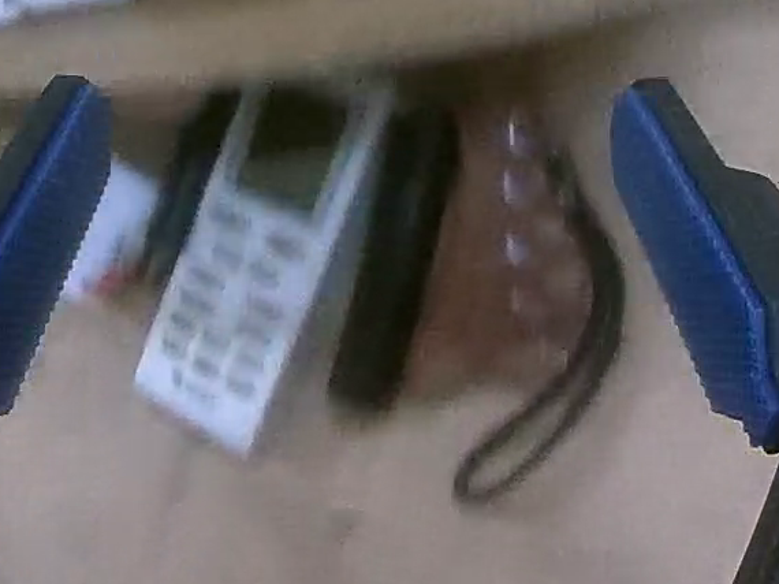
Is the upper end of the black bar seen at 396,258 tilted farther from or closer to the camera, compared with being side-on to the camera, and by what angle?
closer by 10°

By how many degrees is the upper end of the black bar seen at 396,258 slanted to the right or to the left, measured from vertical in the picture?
right by 13°

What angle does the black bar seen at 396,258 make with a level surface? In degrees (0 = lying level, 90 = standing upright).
2°

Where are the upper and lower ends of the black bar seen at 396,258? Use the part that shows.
430,102 and 359,413

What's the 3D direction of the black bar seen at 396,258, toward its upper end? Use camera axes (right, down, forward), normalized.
x=0.21, y=-0.96, z=-0.21

